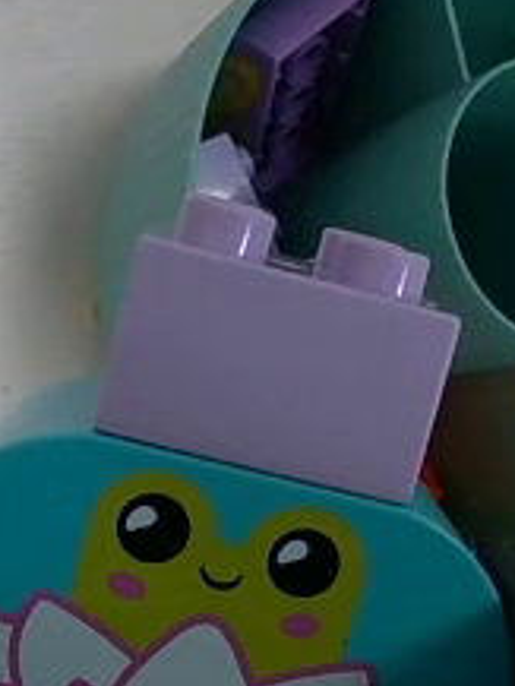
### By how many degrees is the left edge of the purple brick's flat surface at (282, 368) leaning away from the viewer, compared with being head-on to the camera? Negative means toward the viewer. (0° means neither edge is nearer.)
-4

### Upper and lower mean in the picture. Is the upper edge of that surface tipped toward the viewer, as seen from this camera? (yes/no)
yes

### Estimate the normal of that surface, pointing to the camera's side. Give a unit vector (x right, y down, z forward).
x=0.04, y=0.15, z=-0.99

